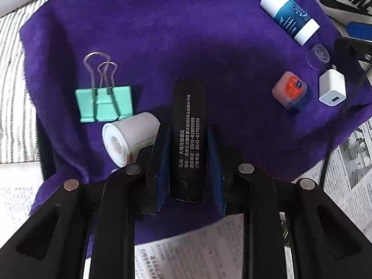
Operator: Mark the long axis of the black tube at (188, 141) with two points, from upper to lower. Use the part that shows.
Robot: (189, 80) and (188, 202)
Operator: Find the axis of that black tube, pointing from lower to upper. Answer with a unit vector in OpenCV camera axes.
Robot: (0.01, -0.97, 0.23)
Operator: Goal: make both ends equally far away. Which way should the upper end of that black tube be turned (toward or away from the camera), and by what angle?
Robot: Turn it 14 degrees toward the camera.
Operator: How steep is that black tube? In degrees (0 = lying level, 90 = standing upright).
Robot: 1 degree.
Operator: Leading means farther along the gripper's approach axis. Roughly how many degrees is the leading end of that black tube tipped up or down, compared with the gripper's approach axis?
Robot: 44 degrees up.
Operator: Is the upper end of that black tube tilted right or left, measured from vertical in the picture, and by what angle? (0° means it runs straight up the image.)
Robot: 1 degree right.
